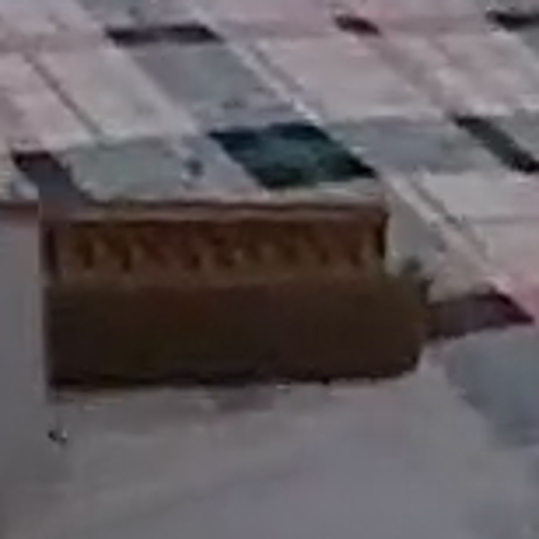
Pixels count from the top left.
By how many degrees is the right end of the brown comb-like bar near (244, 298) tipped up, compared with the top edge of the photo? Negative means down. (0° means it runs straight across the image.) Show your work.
Ends: right (446, 303); left (41, 295)
Result: -1
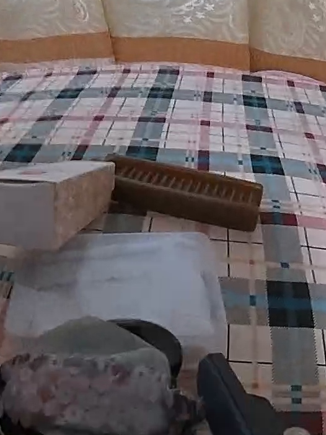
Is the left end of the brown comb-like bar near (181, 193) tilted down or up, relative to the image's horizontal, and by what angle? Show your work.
Ends: left (101, 176); right (260, 212)
Result: Up by 13 degrees.
